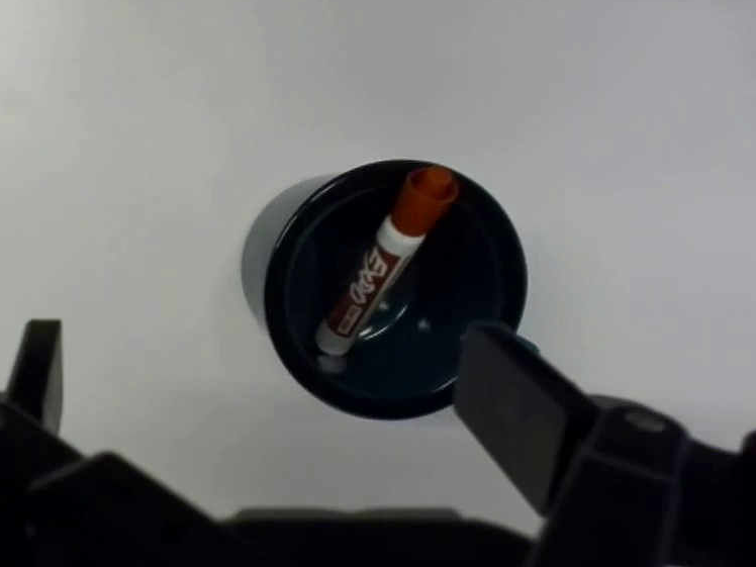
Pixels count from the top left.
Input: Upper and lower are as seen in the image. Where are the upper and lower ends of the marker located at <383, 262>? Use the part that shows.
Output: <445, 168> and <324, 352>
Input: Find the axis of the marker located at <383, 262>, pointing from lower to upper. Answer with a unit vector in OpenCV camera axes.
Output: (0.38, -0.60, -0.70)
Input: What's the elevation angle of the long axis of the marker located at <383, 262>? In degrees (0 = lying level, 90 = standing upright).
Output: 44°.
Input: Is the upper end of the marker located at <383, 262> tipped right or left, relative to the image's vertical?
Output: Right.
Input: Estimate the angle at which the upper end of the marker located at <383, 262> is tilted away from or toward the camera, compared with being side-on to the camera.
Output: Toward the camera by 44°.
